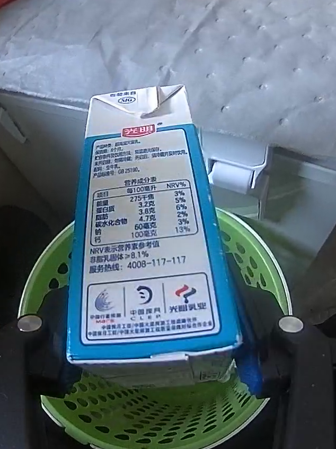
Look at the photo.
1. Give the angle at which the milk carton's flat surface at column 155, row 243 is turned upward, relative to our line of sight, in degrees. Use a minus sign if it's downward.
31
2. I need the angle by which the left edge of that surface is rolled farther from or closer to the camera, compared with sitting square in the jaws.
6° farther.
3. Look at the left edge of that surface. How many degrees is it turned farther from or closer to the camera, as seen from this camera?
8° farther.
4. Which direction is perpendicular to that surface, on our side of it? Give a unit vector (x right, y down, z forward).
(-0.09, -0.56, -0.82)
